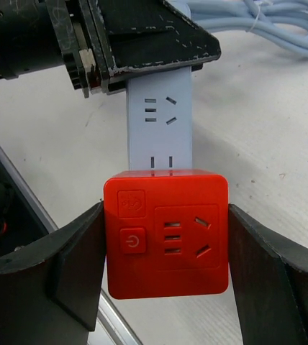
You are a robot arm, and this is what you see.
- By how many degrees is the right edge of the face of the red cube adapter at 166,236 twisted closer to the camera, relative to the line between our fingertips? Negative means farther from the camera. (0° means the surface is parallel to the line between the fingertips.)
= -3
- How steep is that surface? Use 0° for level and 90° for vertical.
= 29 deg
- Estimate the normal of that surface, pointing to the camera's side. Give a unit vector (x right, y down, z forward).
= [-0.02, -0.01, -1.00]
